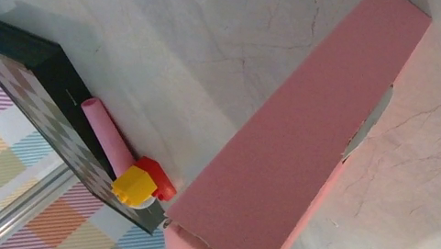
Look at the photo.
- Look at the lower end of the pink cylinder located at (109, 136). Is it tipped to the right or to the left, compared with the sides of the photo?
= Right.
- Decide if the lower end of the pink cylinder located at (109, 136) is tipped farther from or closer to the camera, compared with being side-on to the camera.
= Farther.
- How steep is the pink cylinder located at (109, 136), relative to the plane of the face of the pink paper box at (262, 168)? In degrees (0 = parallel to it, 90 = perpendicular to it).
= 62 deg.
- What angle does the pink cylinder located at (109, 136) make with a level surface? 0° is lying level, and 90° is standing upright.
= 7 deg.
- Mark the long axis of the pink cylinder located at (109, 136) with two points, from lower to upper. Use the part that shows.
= (127, 172) and (89, 99)
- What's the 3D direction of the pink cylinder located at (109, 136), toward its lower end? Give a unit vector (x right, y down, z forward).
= (0.23, 0.83, 0.51)
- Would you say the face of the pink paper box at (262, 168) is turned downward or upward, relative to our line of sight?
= Up.
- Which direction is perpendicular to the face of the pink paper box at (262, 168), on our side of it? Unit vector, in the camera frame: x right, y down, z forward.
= (-0.02, -0.54, -0.84)
